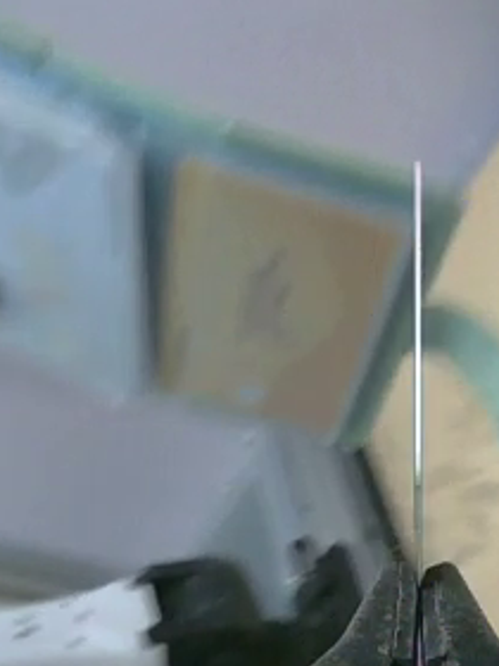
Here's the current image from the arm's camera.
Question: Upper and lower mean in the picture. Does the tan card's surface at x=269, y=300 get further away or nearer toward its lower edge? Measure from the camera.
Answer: further away

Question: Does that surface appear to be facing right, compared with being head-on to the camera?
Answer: no

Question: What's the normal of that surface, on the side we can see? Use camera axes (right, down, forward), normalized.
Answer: x=-0.25, y=0.69, z=-0.68

